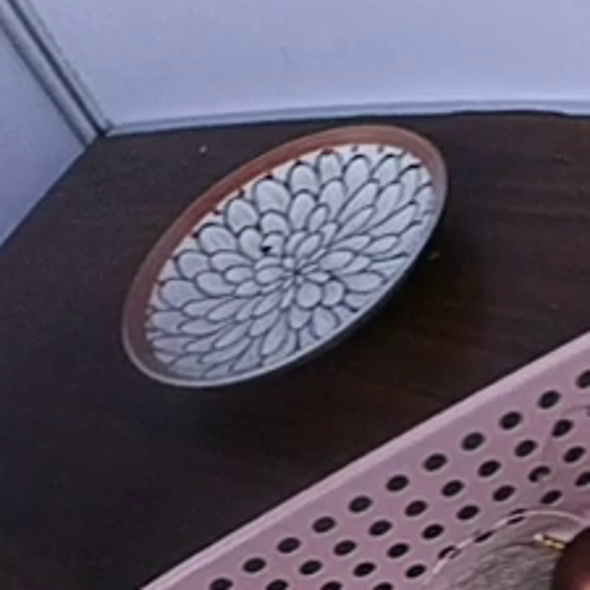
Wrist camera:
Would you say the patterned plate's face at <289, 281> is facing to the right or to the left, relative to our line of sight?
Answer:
to the left
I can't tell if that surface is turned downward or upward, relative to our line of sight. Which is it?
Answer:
upward
